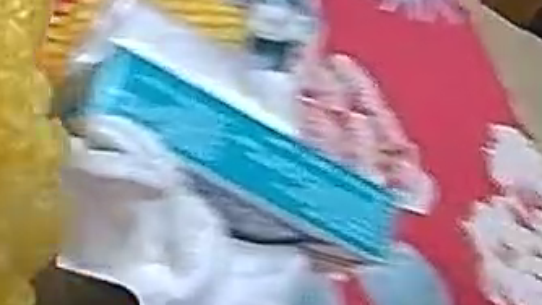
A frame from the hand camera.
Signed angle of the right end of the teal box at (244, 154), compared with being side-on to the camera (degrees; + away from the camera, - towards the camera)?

21

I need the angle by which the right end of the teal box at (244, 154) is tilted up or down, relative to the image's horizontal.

Down by 32°

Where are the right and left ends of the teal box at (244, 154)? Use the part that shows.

(391, 244) and (97, 63)

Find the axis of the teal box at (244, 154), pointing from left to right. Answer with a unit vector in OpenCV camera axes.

x=0.79, y=0.49, z=0.36

